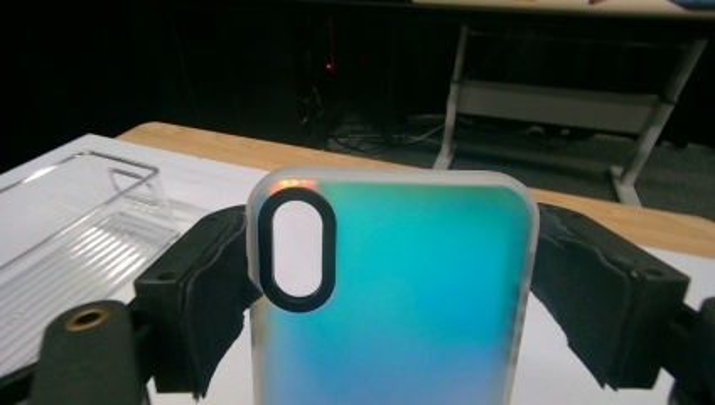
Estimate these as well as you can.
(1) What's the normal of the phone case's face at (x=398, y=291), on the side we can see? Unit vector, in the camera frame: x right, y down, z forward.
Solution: x=0.01, y=0.23, z=-0.97
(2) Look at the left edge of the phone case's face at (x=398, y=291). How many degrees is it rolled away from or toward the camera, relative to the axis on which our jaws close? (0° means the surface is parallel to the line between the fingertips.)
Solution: 0 deg
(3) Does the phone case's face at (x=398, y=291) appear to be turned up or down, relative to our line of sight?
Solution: down
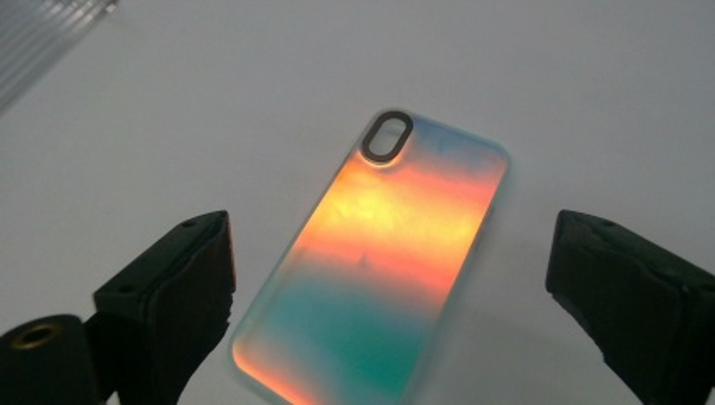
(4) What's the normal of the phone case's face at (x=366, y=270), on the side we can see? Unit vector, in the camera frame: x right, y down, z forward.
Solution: x=-0.09, y=-0.40, z=-0.91
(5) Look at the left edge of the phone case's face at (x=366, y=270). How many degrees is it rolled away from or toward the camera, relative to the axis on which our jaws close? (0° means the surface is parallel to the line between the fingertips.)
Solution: away from the camera by 6 deg
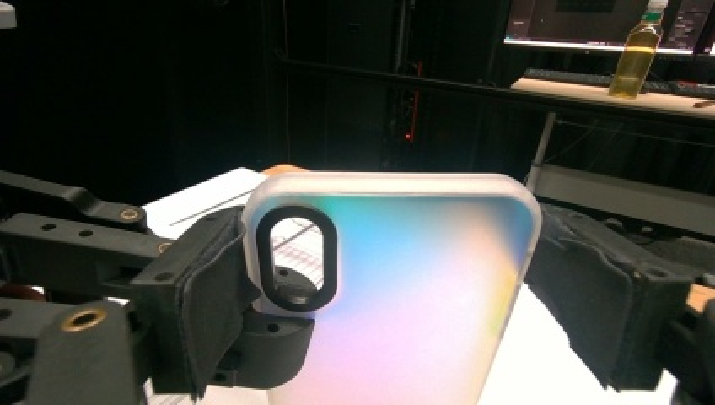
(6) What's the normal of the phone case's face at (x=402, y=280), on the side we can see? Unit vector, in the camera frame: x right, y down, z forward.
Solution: x=0.01, y=0.43, z=-0.90
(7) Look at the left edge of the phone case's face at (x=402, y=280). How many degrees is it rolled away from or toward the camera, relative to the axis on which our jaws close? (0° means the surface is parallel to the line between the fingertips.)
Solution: 0 deg
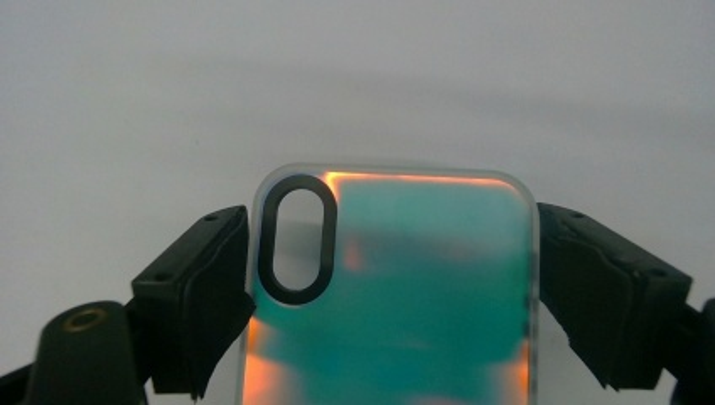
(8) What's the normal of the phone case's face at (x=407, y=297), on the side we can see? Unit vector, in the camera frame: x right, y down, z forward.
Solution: x=-0.01, y=-0.04, z=-1.00
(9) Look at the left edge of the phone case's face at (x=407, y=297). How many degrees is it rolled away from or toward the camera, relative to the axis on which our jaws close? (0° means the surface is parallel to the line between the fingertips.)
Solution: away from the camera by 1 deg
